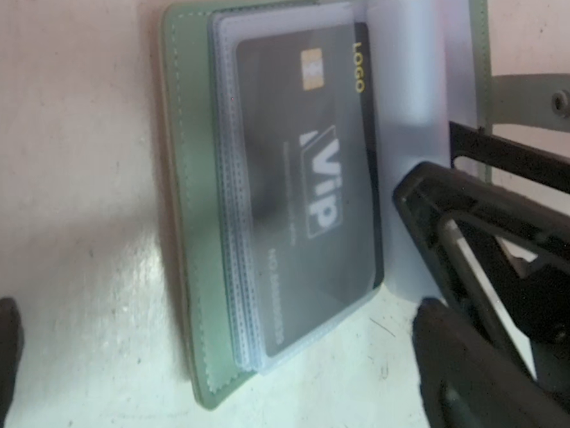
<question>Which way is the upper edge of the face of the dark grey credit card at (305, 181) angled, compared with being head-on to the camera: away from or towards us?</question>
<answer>towards</answer>
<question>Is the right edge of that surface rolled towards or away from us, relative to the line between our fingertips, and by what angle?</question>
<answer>away by 32 deg</answer>
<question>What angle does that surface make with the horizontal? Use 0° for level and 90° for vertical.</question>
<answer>1 deg</answer>
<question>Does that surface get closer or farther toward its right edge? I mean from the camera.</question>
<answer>farther</answer>
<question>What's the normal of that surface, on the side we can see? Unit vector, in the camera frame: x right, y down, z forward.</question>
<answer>(0.66, 0.27, -0.70)</answer>
